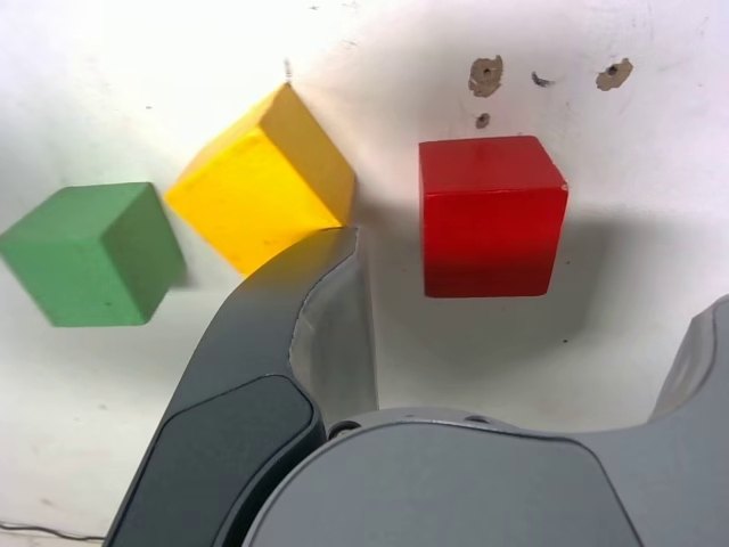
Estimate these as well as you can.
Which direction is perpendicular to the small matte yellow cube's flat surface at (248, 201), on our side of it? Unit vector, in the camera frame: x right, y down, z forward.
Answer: (-0.06, 0.60, -0.80)
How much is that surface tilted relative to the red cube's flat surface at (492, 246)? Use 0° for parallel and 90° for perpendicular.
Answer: 0 degrees
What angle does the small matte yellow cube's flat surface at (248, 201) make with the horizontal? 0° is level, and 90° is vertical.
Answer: 1 degree
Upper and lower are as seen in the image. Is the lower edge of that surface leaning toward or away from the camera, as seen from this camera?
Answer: away
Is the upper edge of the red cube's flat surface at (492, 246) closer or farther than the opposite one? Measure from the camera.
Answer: closer
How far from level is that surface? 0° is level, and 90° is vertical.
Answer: 1 degree
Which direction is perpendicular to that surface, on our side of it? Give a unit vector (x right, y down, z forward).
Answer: (-0.06, 0.60, -0.79)
